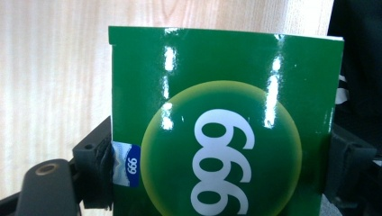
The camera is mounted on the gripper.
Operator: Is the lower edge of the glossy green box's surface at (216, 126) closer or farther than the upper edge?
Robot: farther
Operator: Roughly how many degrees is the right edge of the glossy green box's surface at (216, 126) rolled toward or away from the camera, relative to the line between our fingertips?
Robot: toward by 1°
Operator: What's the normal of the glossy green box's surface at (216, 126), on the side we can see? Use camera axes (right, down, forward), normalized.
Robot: x=-0.02, y=0.13, z=-0.99
